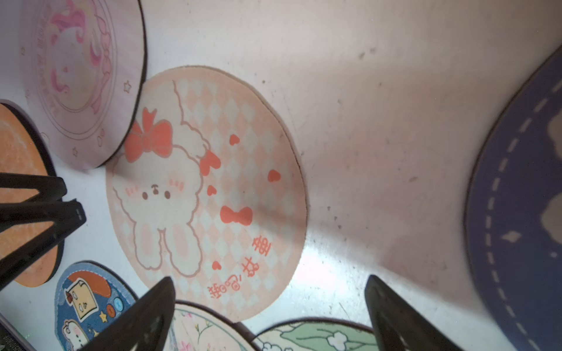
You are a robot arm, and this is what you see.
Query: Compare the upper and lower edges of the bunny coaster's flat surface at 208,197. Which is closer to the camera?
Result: Upper.
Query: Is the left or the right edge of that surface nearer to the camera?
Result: Right.
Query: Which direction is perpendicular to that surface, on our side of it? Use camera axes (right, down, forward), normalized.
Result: x=-0.31, y=0.12, z=-0.95
